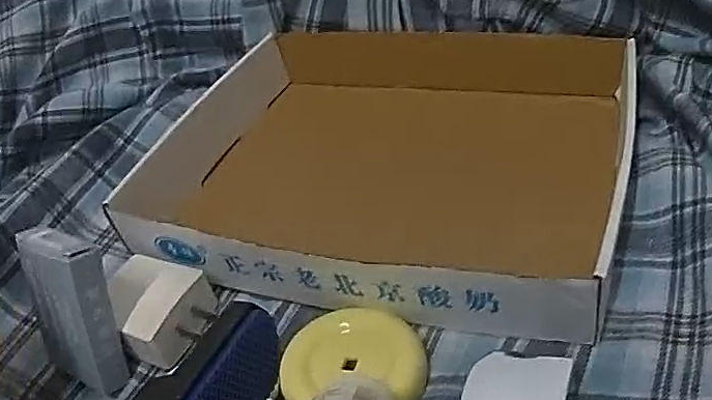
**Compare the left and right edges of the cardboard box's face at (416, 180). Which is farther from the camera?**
The left edge

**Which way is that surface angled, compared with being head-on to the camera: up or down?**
Up

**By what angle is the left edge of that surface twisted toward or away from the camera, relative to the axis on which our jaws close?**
Away from the camera by 4°

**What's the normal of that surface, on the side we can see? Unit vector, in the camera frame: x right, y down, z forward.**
[-0.23, -0.74, -0.63]

